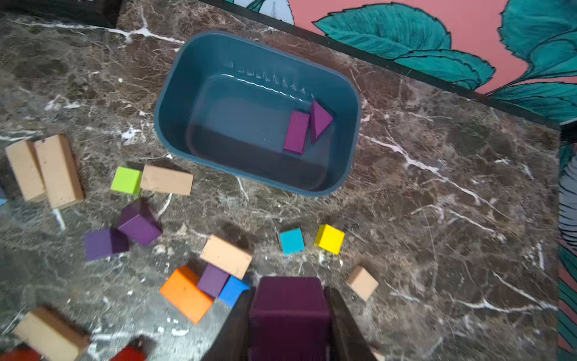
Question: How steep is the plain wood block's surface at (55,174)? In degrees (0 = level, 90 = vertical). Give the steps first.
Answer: Normal (right, down, forward): [0.09, -0.20, -0.98]
Up: [0.12, -0.20, -0.97]
Result: 2°

